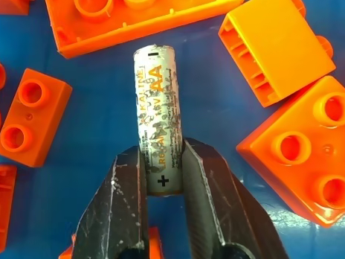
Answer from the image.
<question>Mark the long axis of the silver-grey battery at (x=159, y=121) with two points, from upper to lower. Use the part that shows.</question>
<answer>(x=153, y=44) and (x=164, y=195)</answer>
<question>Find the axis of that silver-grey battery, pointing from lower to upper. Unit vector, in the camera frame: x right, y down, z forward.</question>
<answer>[-0.08, -0.99, 0.15]</answer>
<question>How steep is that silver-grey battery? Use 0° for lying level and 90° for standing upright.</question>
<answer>5 degrees.</answer>
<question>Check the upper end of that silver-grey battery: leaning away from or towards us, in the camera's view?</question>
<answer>Away from us.</answer>
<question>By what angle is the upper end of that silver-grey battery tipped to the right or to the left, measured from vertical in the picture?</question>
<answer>To the left by 4 degrees.</answer>
